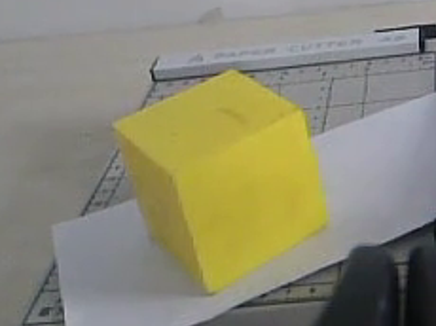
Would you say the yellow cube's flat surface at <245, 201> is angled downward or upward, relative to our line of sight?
down
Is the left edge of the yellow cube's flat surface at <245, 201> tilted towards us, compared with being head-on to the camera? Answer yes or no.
yes
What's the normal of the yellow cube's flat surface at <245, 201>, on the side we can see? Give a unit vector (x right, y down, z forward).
[0.46, 0.35, -0.81]
